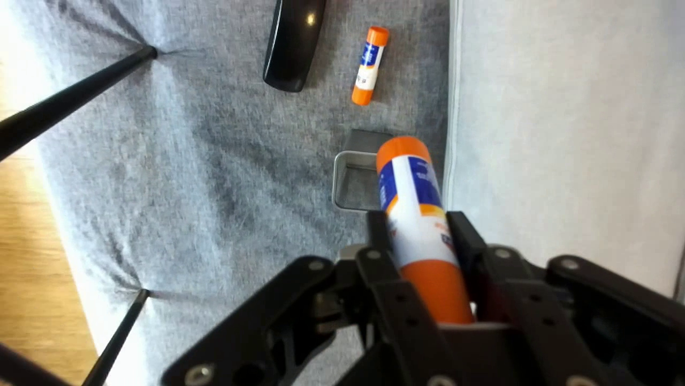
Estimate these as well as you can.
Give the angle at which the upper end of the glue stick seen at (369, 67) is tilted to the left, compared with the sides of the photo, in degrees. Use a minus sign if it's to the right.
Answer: -13
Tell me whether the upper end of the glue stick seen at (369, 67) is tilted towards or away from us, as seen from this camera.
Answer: towards
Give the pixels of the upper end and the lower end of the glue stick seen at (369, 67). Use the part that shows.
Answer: (378, 26) and (360, 105)
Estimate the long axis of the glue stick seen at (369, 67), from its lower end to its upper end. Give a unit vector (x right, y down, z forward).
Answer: x=0.19, y=-0.78, z=-0.59
